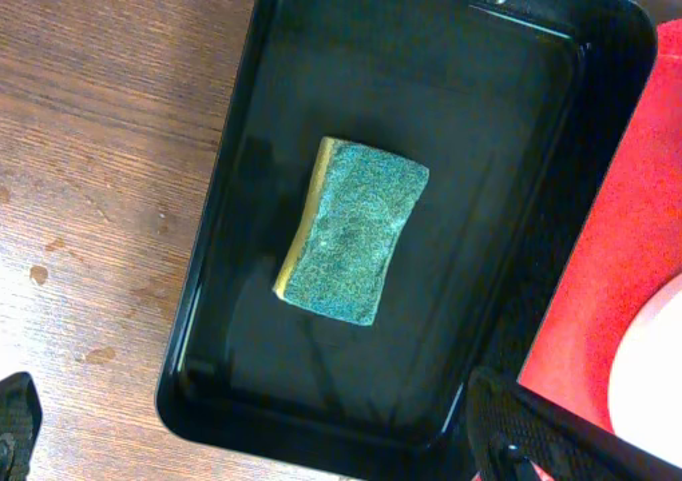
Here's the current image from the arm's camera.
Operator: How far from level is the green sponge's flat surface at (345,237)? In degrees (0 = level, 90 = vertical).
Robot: 2 deg.
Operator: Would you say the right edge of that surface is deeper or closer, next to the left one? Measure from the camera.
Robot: Deeper.
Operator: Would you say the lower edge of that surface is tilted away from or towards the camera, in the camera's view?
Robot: Away.
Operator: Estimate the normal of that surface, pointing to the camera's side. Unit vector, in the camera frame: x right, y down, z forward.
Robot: [0.17, 0.18, -0.97]
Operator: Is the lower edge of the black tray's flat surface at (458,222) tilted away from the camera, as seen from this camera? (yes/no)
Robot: Yes.
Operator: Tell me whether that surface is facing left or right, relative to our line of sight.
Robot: Right.
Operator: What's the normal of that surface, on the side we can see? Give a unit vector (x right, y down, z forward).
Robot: [0.20, 0.19, -0.96]
